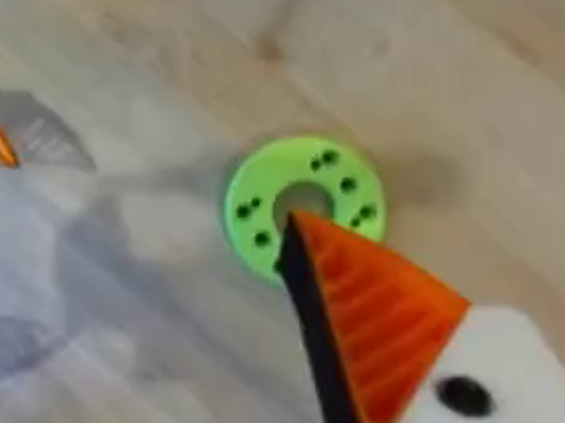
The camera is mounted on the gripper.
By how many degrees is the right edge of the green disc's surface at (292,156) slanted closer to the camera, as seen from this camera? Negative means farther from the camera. -8
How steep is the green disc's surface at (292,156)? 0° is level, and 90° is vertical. 1°
